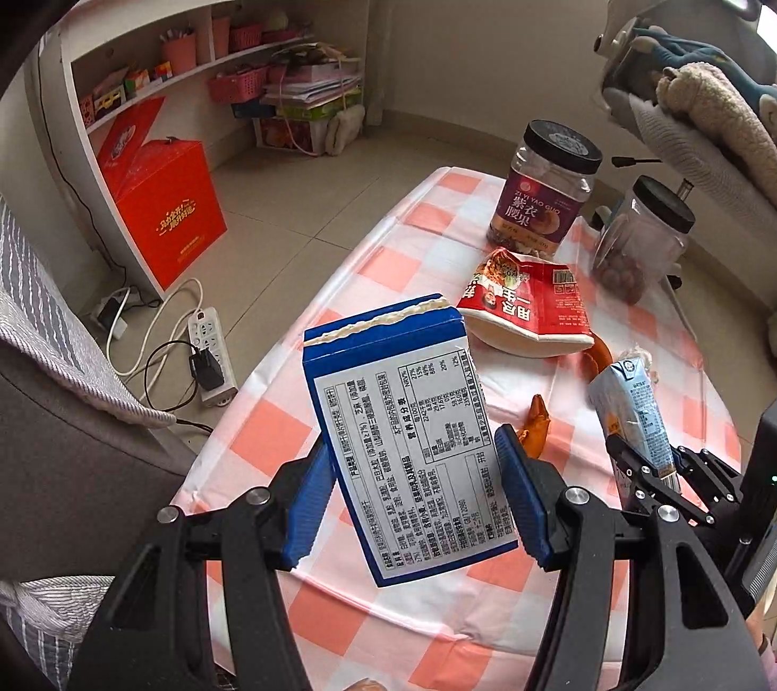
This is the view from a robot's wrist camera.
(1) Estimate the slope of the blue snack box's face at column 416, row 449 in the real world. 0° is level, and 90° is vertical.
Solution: 24 degrees
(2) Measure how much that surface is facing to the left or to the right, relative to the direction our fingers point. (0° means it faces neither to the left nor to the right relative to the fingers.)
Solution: 3 degrees to the right
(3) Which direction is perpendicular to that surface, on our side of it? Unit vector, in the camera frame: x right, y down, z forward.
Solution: (-0.02, -0.13, -0.99)
